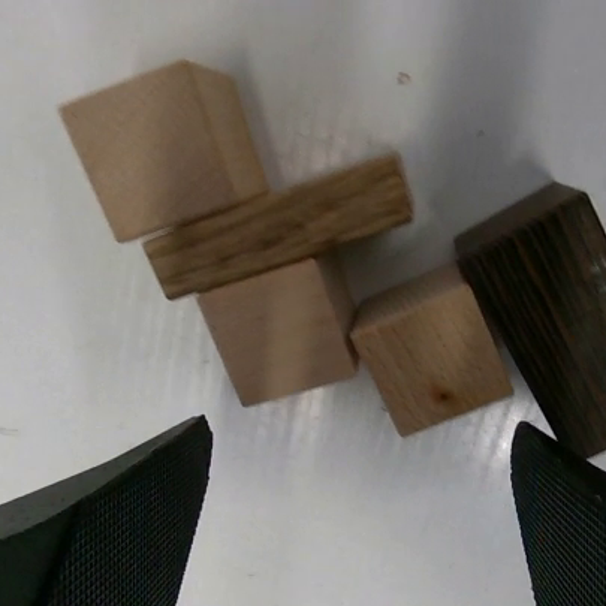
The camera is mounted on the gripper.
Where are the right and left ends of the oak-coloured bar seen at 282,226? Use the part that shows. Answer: 406,180 and 155,274
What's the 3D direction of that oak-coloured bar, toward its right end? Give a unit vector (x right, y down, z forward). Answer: [0.91, -0.32, -0.24]
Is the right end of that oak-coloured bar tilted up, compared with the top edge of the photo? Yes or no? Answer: yes
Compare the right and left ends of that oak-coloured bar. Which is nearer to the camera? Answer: the right end
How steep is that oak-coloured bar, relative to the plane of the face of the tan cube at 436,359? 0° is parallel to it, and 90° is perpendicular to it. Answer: 0°
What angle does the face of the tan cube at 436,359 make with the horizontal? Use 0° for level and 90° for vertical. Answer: 1°
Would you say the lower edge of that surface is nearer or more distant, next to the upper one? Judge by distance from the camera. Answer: more distant
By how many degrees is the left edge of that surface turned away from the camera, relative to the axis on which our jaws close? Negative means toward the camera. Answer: 2
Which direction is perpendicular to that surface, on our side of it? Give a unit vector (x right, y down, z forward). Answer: [-0.16, 0.25, -0.95]
